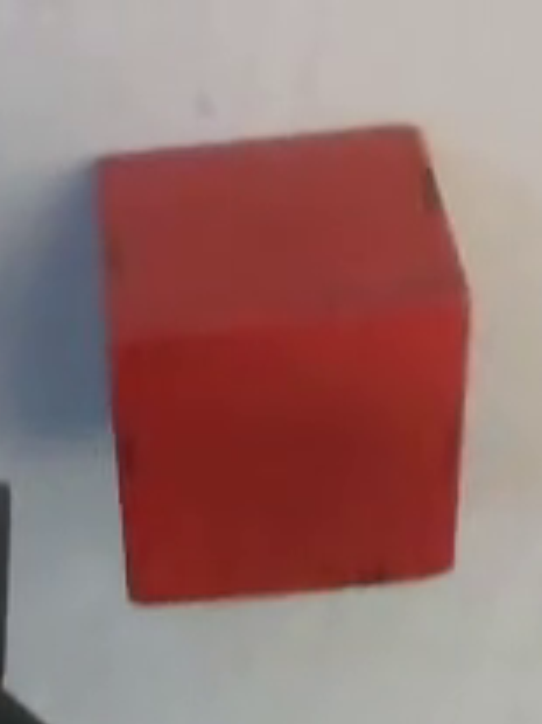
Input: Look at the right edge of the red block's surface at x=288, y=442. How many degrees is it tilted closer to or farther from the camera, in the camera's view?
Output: farther by 6°
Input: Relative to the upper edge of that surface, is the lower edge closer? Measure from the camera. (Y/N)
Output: N
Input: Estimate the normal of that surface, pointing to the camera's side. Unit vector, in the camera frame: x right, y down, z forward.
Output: (0.09, 0.53, -0.84)
